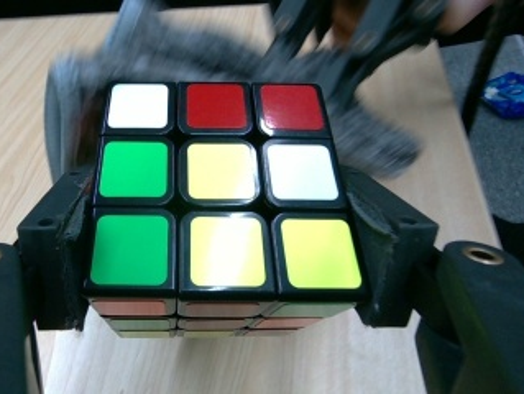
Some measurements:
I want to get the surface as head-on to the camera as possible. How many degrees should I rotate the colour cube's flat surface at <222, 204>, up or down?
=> Turn it down by 29°.
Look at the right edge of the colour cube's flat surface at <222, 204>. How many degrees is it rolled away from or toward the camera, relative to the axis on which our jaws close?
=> Toward the camera by 1°.
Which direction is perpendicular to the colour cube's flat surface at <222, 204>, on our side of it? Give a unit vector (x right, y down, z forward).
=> [0.17, -0.50, -0.85]
